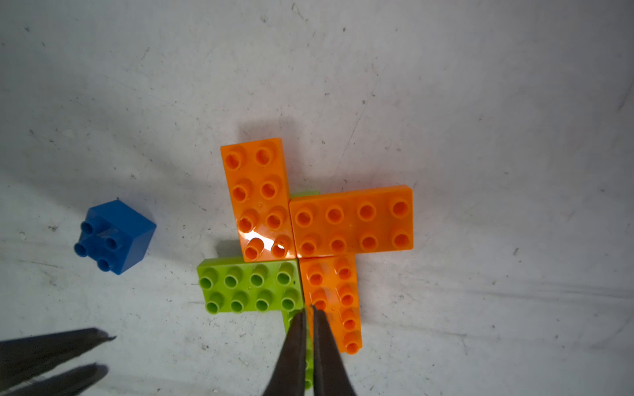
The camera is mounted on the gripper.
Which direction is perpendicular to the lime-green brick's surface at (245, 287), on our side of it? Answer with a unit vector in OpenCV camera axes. [-0.08, 0.25, -0.97]
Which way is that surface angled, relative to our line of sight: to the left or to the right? to the left
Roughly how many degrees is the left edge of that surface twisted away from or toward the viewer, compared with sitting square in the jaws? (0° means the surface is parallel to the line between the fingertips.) 5 deg away from the viewer
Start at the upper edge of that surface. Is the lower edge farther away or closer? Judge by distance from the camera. farther away
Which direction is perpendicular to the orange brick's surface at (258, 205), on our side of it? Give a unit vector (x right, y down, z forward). [-0.09, 0.25, -0.96]
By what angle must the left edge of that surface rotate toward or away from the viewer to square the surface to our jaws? turn it 6 deg toward the viewer
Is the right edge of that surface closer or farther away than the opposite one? closer
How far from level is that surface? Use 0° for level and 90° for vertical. 1 deg
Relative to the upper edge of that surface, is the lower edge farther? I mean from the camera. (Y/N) Y
